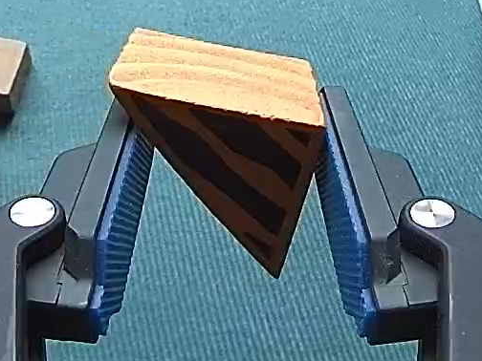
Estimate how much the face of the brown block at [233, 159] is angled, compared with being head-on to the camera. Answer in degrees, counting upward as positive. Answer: -43
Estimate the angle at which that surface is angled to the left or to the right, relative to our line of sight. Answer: to the left by 8 degrees
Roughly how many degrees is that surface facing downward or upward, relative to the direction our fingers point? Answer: downward by 7 degrees
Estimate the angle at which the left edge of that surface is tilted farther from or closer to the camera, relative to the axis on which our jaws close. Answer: farther from the camera by 7 degrees
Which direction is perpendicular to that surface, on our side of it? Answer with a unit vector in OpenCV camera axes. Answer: [-0.09, 0.70, -0.70]
